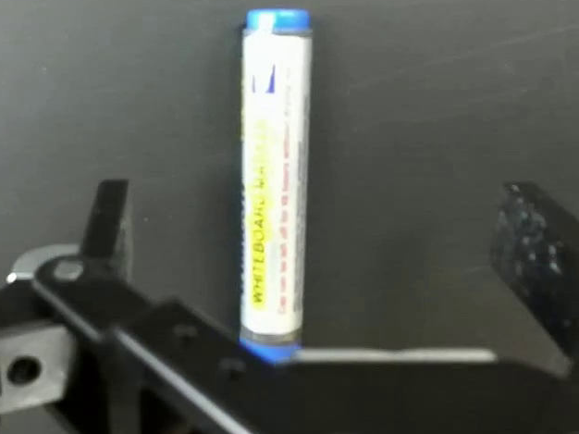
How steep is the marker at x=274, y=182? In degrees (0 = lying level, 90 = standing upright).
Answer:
3°
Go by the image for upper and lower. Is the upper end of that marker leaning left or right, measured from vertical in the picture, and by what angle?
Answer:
0°
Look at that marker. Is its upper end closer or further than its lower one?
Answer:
closer
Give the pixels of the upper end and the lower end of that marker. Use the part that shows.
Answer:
x=275, y=9 and x=273, y=362
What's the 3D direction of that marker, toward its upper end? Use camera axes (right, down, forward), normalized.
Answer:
x=0.02, y=-0.95, z=-0.31
